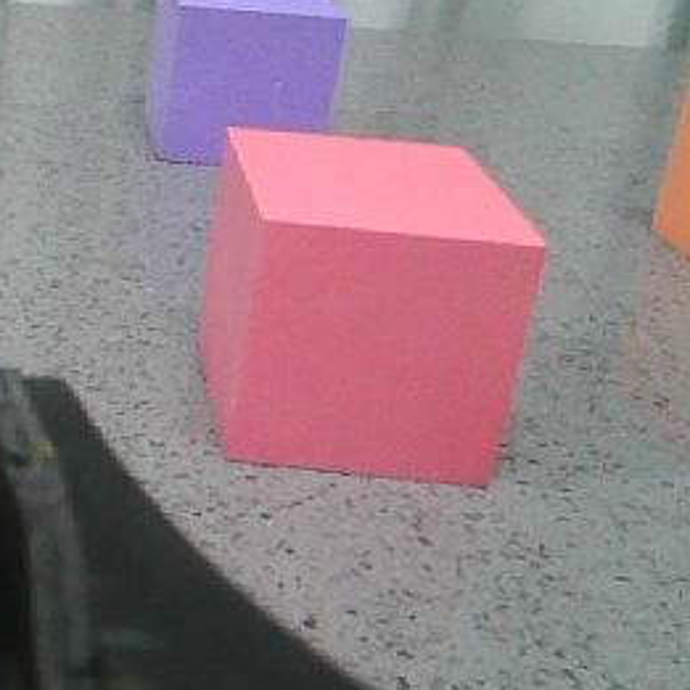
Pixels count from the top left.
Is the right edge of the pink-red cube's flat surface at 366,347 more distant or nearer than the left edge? more distant
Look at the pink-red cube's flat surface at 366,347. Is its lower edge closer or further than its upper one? further
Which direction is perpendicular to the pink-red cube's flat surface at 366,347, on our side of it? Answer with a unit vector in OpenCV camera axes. [0.16, 0.47, -0.87]
